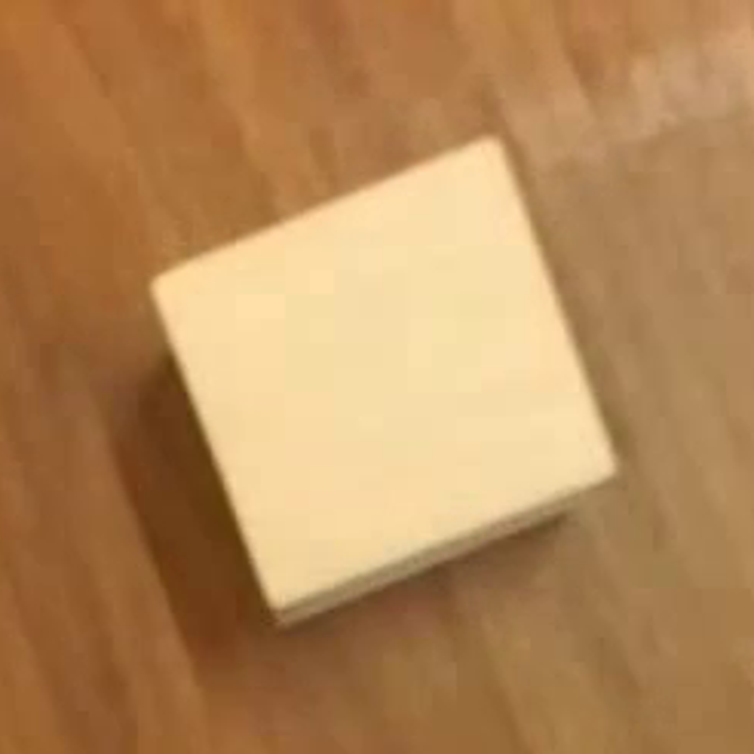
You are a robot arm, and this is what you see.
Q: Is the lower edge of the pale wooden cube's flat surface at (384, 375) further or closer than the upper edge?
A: closer
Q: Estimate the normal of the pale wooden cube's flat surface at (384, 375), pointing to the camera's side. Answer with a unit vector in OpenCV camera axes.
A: [-0.03, -0.18, -0.98]
